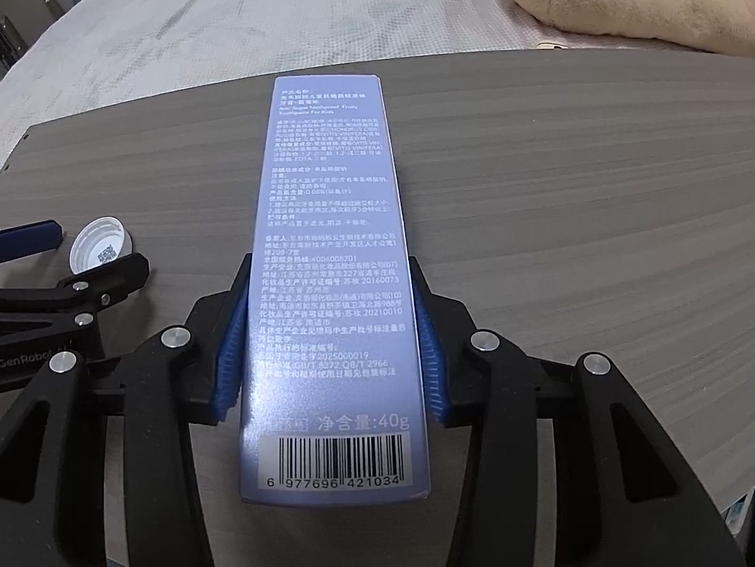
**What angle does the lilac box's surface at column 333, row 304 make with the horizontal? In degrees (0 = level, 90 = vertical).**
10°

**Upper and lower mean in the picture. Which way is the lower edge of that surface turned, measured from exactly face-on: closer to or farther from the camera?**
closer

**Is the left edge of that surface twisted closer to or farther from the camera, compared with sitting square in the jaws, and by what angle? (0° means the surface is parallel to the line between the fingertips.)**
1° farther

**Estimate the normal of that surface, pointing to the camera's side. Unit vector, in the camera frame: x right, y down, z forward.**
(0.09, -0.41, -0.91)

